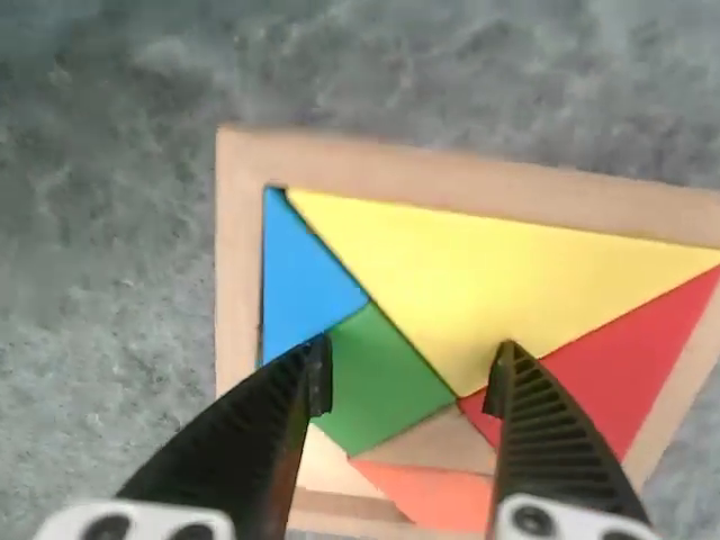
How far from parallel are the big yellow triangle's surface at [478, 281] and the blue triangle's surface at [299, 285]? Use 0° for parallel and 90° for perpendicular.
3 degrees.
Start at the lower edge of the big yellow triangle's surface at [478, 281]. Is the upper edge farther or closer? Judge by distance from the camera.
Closer.
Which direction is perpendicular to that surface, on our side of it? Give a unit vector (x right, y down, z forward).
(-0.03, 0.50, -0.87)
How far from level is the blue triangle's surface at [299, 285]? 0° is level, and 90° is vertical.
5 degrees.
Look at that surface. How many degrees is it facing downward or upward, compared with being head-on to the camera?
32 degrees down.
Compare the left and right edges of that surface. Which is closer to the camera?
Right.
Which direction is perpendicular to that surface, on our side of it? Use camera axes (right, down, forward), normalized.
(-0.08, 0.49, -0.87)
